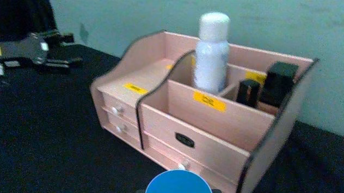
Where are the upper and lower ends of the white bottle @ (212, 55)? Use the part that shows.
(217, 12) and (207, 93)
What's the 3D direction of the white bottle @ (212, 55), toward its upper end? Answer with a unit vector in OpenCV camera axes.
x=0.01, y=-0.90, z=-0.43
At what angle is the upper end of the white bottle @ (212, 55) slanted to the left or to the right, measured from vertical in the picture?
right by 7°
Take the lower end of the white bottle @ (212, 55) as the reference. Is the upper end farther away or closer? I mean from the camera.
closer
